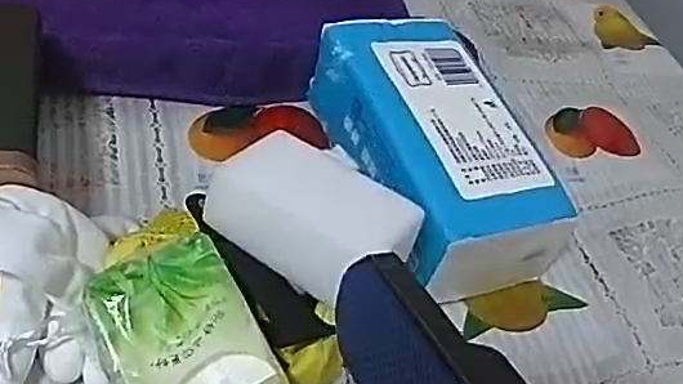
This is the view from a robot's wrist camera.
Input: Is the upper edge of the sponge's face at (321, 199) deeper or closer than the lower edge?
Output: Deeper
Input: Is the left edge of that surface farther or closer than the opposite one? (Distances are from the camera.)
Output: Closer
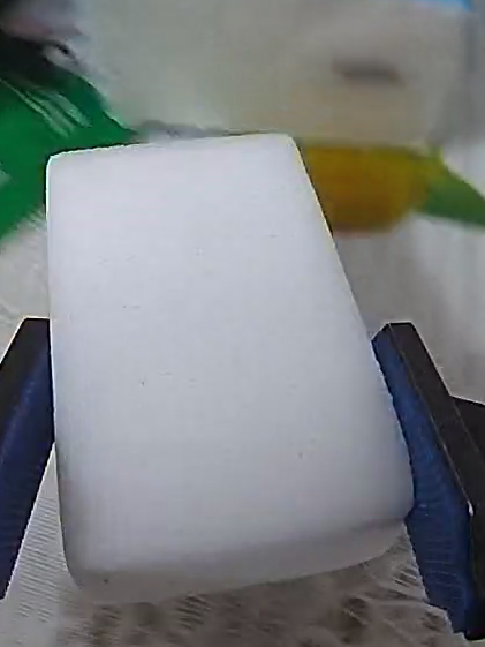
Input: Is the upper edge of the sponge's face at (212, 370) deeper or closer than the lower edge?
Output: Deeper
